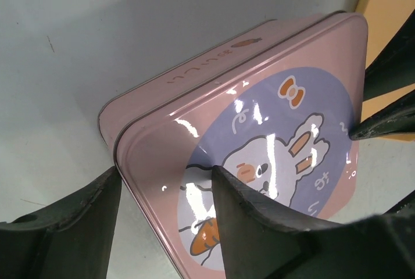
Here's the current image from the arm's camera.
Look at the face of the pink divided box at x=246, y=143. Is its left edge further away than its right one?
no
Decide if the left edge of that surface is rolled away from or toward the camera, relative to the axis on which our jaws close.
toward the camera
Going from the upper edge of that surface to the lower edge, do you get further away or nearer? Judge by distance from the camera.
further away
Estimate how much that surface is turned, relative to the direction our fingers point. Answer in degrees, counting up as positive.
29
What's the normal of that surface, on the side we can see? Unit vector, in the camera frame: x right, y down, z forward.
x=0.52, y=0.34, z=-0.78
